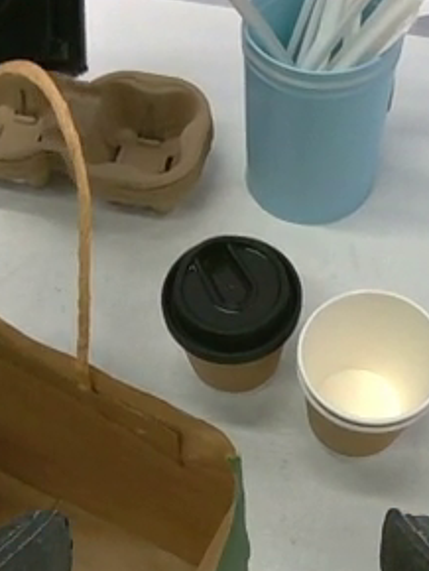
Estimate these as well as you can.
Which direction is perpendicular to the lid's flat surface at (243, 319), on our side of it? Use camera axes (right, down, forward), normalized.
(-0.05, -0.52, -0.85)

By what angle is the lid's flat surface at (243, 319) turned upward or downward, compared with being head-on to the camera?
Up by 29°

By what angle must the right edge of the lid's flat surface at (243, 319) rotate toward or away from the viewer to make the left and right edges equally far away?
Turn it away from the viewer by 1°

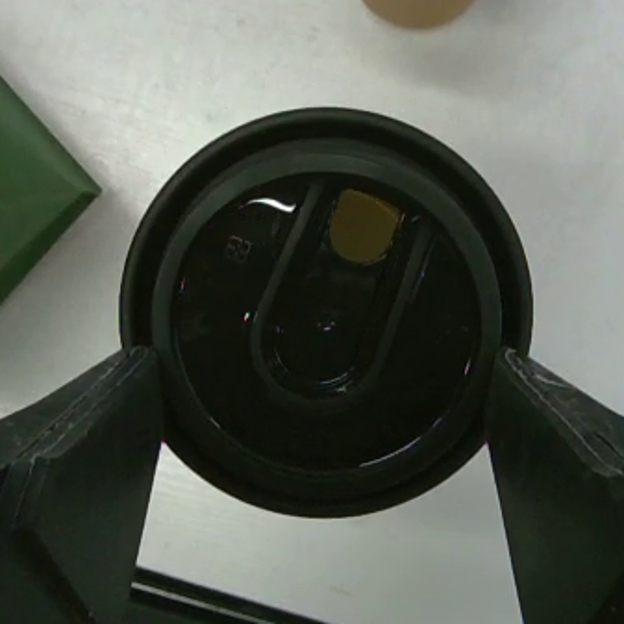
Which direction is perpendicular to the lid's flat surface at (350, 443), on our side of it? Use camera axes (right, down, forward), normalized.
(0.03, 0.18, -0.98)

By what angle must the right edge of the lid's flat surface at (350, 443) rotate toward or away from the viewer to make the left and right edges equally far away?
Turn it toward the viewer by 5°

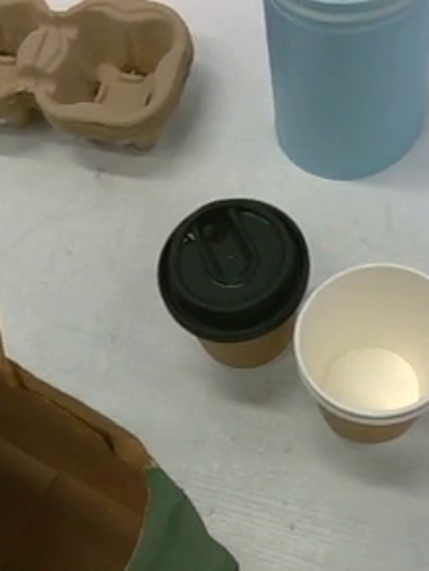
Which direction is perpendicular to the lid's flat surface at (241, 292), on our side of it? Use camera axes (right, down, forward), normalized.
(-0.15, -0.51, -0.85)

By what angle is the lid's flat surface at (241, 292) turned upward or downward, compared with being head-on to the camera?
Up by 30°

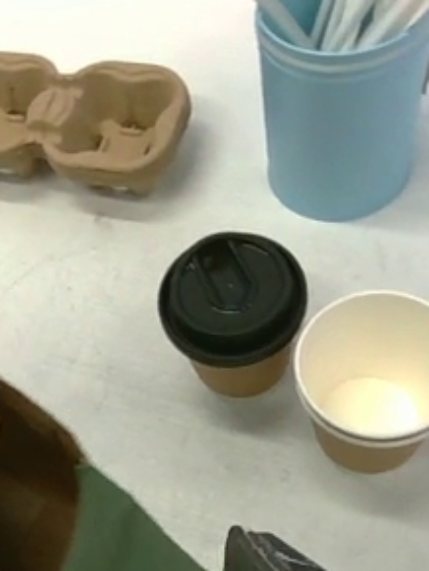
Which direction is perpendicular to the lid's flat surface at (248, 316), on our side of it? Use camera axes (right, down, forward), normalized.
(-0.12, -0.56, -0.82)

